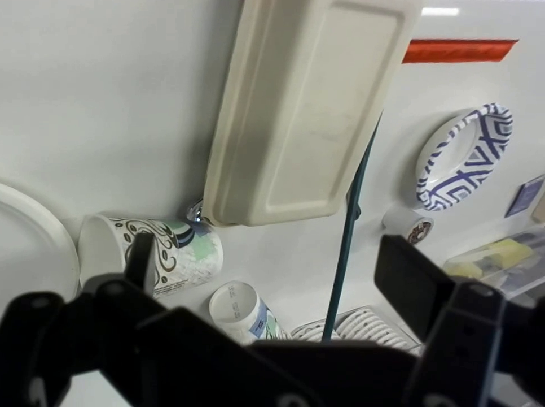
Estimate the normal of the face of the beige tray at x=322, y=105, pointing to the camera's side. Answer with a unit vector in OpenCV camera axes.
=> [0.56, 0.52, -0.64]
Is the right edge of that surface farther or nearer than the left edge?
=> farther
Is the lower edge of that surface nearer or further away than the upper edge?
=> further away
